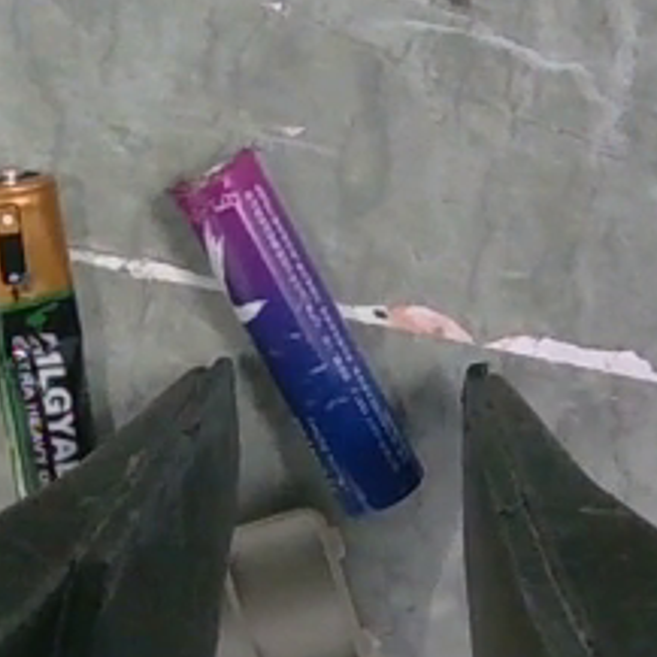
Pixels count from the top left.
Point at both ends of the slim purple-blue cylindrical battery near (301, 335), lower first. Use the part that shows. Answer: (391, 506) and (213, 165)
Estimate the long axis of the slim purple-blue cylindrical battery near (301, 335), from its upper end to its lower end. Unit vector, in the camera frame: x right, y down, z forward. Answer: x=0.45, y=0.87, z=0.20
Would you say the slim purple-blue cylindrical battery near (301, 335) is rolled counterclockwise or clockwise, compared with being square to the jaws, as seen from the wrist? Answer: Counterclockwise
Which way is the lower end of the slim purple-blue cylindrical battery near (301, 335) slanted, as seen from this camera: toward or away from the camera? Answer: Away from the camera
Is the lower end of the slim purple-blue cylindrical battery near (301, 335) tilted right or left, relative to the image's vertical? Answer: Right
